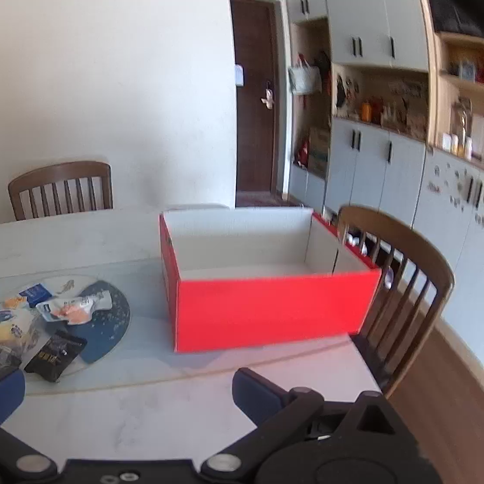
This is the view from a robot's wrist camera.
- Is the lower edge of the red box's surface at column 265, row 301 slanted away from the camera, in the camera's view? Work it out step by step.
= Normal (right, down, forward): (0.27, 0.48, -0.84)
Result: yes
